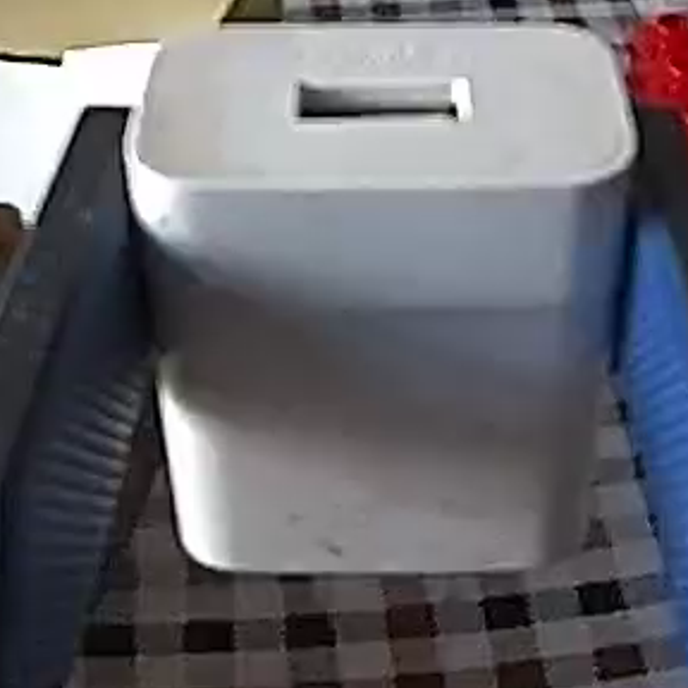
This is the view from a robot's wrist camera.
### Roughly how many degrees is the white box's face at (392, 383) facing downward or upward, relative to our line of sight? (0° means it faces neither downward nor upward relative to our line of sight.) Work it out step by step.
Normal (right, down, forward): (-0.03, 0.73, -0.69)
Result: 48° down

